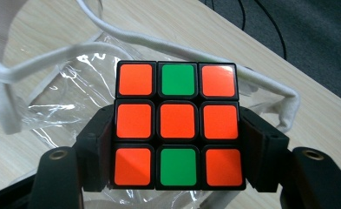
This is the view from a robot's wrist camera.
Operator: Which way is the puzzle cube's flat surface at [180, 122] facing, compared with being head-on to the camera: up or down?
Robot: up
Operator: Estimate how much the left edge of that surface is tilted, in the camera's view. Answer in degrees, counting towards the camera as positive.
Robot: 8
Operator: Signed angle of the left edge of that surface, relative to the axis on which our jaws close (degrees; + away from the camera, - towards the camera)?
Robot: -1
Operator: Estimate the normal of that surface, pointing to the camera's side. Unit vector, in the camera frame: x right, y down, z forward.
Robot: (0.09, -0.23, -0.97)
